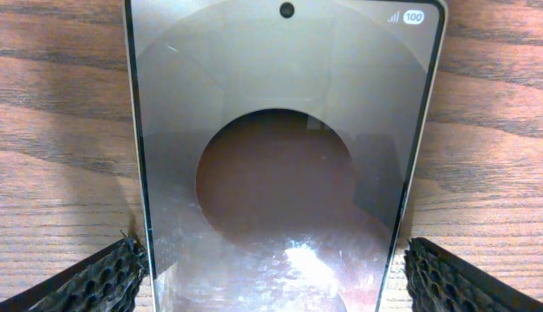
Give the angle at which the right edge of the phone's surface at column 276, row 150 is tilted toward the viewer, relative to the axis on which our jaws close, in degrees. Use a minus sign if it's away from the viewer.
-2
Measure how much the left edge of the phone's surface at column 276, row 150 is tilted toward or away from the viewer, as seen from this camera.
4 deg toward
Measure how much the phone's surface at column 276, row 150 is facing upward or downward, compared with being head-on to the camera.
19 deg down
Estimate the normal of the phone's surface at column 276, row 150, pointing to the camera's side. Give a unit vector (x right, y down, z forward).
(0.05, 0.34, -0.94)
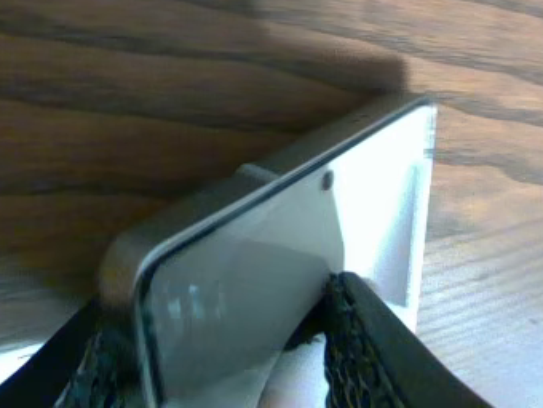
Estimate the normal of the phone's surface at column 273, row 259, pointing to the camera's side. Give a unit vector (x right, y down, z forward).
(0.69, 0.25, -0.68)
